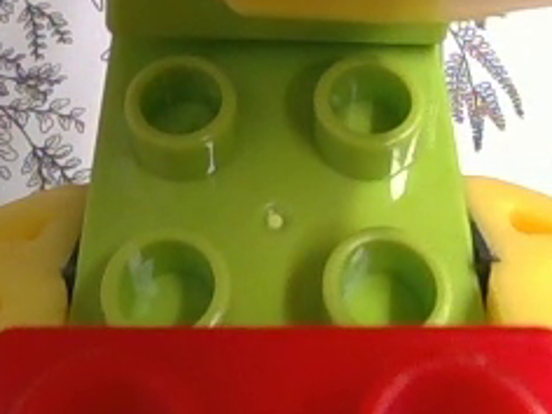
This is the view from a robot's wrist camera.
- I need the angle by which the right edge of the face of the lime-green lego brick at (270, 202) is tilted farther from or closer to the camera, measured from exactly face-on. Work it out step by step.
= Normal (right, down, forward): [0.00, -0.45, -0.89]
Result: 0°.
